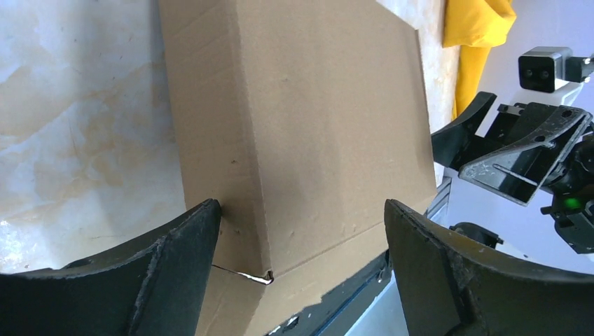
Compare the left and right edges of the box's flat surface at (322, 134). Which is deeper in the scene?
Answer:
right
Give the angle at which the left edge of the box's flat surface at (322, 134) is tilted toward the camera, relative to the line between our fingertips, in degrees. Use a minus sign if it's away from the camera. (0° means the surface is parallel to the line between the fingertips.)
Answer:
49
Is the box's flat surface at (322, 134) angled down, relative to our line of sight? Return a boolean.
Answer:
false
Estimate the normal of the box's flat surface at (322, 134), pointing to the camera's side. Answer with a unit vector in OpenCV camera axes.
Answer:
x=0.74, y=-0.08, z=-0.66
